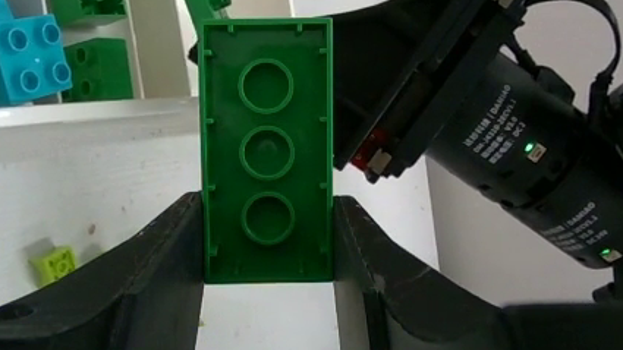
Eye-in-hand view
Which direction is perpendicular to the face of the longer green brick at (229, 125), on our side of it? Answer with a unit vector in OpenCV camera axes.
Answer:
(0.07, 0.10, -0.99)
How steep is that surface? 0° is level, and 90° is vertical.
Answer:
57°
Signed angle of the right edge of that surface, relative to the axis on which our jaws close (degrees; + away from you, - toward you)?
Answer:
3
